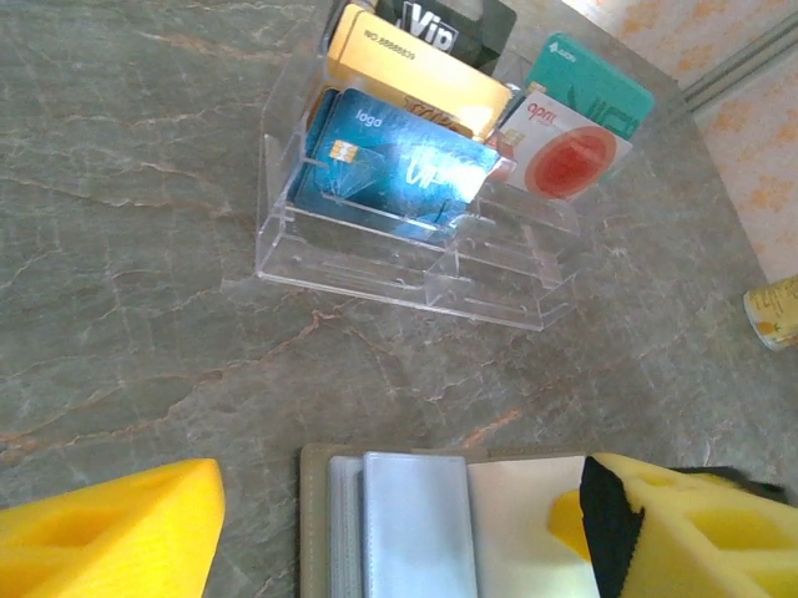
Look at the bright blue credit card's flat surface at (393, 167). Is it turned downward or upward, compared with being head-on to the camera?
Down.
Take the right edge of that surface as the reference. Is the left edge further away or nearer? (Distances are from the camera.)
Nearer.
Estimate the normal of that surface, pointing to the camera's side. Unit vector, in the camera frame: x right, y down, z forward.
x=0.32, y=0.65, z=-0.69
